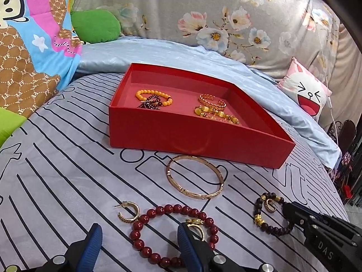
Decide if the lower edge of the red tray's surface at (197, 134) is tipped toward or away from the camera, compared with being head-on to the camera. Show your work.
Normal (right, down, forward): x=0.13, y=0.60, z=-0.79
Result: Away.
